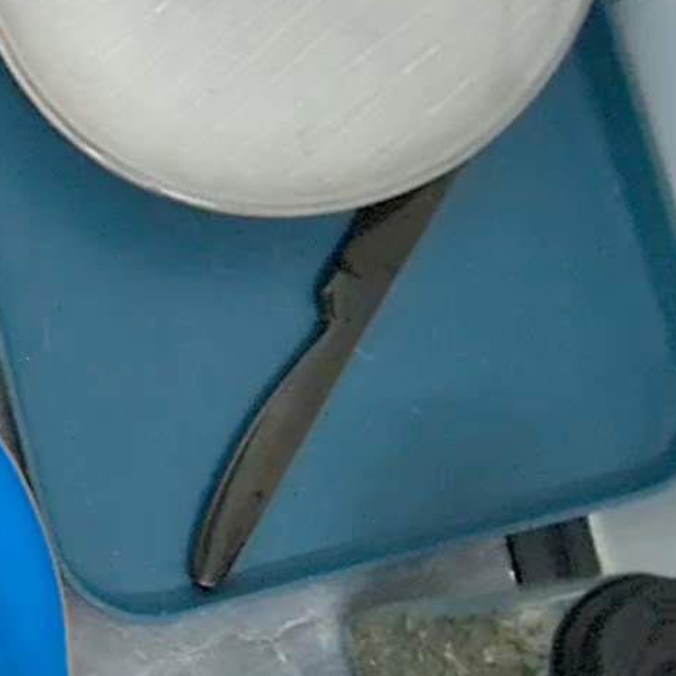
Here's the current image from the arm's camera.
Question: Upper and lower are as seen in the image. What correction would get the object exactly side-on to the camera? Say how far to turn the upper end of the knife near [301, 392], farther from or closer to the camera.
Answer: turn it closer to the camera by 24°

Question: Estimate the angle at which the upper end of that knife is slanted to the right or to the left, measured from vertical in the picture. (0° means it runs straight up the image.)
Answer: right by 29°

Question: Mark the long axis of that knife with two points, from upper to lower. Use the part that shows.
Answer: [425, 166] and [196, 586]

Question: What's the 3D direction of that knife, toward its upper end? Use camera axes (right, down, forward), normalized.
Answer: [0.38, -0.81, 0.44]

